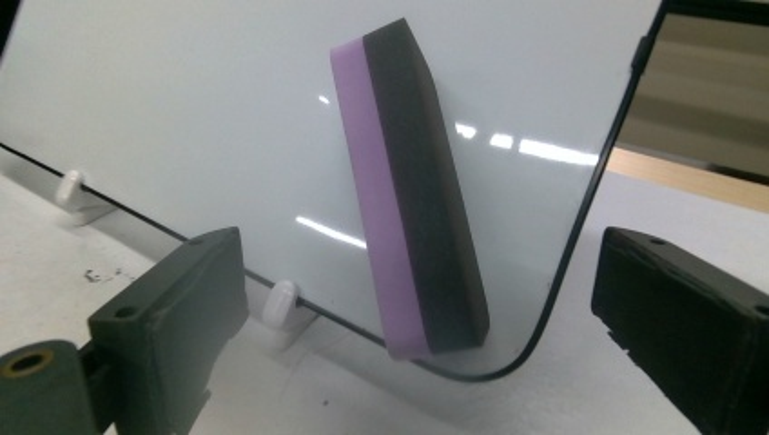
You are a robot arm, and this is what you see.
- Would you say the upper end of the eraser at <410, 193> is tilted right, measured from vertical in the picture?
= No
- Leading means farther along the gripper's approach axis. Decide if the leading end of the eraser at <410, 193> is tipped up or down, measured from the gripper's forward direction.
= Up
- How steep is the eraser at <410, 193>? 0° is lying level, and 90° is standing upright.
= 39°
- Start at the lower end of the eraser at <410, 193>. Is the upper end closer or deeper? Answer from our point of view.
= Deeper
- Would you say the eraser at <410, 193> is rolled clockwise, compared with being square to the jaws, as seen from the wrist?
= No
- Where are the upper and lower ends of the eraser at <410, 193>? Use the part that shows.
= <369, 28> and <449, 352>
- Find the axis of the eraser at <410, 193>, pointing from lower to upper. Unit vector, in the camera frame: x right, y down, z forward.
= [-0.22, -0.96, 0.16]
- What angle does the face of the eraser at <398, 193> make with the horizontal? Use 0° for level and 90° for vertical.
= 48°
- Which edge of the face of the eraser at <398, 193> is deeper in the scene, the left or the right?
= Left
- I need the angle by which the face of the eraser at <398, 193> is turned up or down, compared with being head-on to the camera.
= Up by 11°
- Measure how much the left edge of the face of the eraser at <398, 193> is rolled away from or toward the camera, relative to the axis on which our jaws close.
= Away by 16°
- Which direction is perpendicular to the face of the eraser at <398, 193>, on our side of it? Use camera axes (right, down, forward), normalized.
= [-0.27, -0.12, -0.96]
